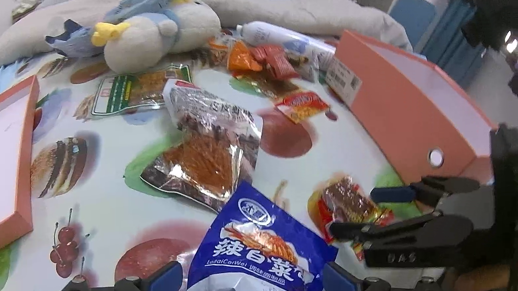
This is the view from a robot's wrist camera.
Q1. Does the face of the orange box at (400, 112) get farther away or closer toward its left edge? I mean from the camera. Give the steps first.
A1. Normal (right, down, forward): x=-0.93, y=0.10, z=-0.35
Result: farther away

